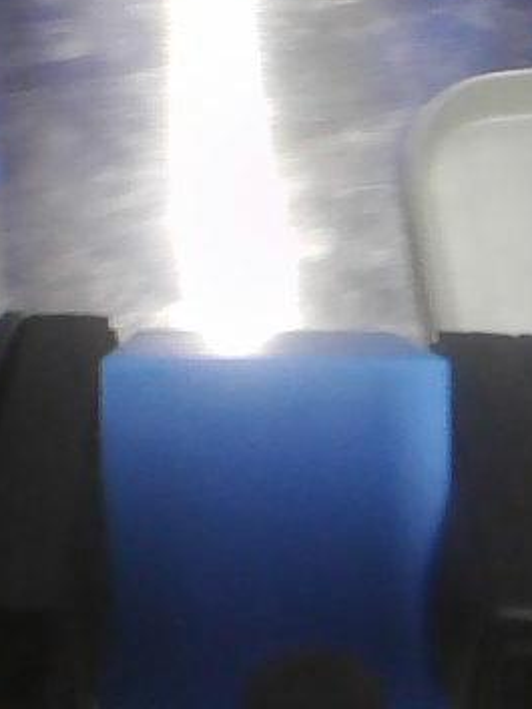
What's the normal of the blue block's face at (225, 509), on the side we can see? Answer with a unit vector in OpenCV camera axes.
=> x=0.01, y=0.02, z=-1.00
